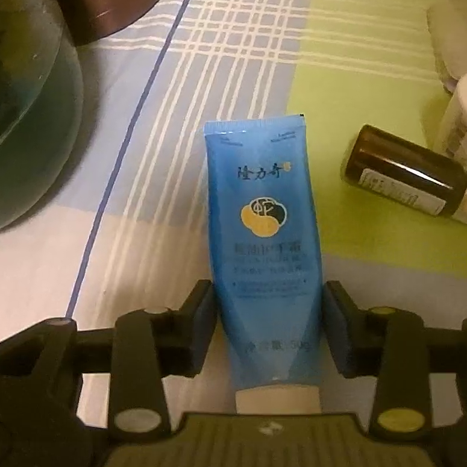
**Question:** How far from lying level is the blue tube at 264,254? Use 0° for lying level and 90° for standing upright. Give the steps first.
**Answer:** Ends: upper 249,118; lower 279,389
Axis, lower to upper (right, down, forward): x=-0.08, y=-0.93, z=0.36
Up: x=-0.13, y=-0.32, z=-0.94
Result: 2°

